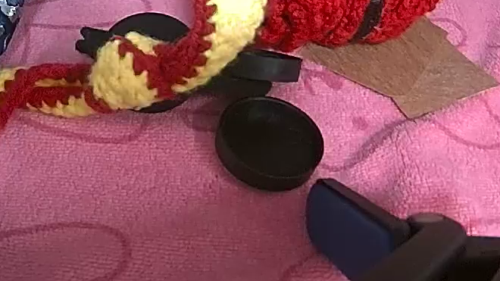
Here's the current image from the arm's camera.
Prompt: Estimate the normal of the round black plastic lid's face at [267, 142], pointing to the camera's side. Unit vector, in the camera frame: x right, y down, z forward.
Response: (0.17, -0.65, -0.74)

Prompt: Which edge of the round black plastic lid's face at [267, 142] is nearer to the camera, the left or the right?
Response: Left

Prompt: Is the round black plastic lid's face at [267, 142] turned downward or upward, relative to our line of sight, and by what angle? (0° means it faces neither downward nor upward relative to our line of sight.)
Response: Up by 41 degrees

